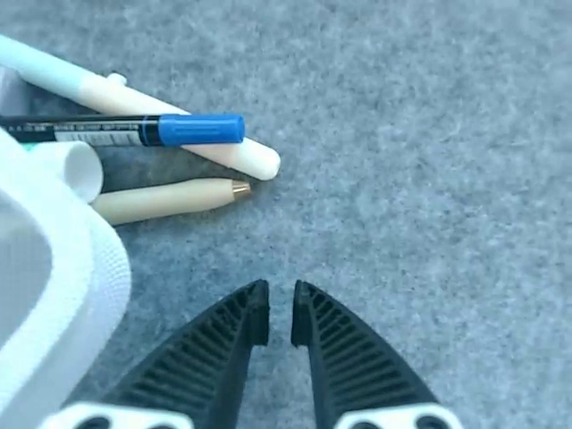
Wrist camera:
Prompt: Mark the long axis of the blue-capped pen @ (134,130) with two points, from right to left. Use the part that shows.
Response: (244,131) and (0,130)

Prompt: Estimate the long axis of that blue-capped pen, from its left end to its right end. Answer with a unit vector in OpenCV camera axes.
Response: [0.99, 0.02, -0.11]

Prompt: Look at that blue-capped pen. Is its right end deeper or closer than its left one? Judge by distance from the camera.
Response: closer

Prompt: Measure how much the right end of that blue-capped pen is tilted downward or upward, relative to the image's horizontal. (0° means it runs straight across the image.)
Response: 0 degrees

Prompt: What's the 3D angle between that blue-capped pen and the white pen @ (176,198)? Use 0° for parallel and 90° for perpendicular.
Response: 12 degrees

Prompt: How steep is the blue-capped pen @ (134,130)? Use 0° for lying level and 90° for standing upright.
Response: 3 degrees

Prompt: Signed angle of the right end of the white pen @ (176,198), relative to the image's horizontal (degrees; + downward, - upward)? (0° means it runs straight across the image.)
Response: -9

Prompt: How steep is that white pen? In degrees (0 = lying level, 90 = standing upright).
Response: 0 degrees

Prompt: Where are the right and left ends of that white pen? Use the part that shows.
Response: (250,186) and (93,212)

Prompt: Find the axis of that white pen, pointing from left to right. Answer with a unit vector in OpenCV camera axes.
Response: [0.99, -0.16, -0.02]

